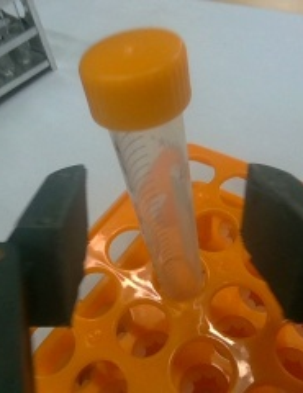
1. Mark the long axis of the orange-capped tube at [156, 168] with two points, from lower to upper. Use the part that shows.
[187, 299] and [123, 32]
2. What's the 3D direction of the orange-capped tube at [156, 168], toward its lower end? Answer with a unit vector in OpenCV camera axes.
(0.18, 0.65, 0.74)
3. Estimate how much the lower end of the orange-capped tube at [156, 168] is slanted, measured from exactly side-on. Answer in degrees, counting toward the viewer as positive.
-52
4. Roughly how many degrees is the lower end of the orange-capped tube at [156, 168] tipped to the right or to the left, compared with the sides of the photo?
13 degrees right.
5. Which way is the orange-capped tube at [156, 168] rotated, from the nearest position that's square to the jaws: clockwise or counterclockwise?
CCW.
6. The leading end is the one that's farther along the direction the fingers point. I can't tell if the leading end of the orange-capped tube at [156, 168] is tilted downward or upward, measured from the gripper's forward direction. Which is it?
Down.
